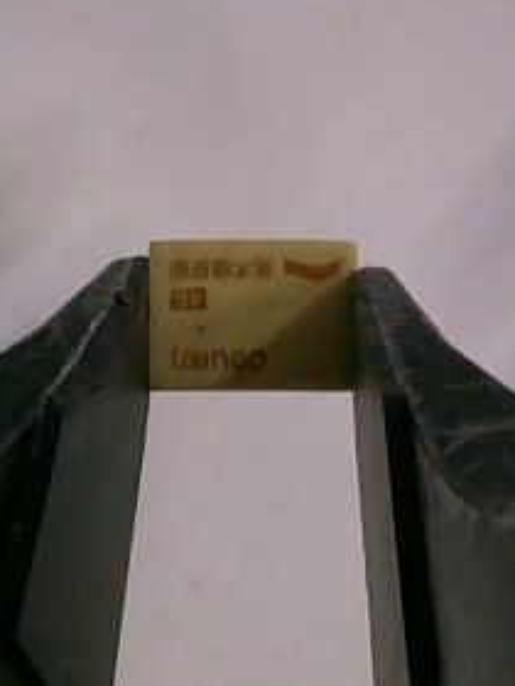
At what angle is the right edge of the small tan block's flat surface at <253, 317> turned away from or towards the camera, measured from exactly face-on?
Away by 1 deg
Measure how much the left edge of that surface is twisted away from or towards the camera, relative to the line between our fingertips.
Towards by 4 deg
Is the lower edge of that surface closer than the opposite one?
No
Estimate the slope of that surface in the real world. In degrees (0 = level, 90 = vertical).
46 deg
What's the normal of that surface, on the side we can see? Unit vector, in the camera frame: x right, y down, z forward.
(0.03, 0.17, -0.99)
